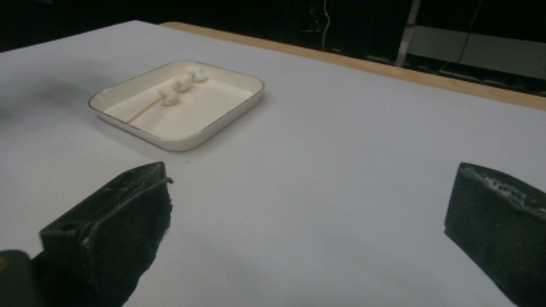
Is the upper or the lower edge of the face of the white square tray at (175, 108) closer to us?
the lower edge
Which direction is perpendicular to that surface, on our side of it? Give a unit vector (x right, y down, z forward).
x=0.00, y=-0.78, z=-0.63
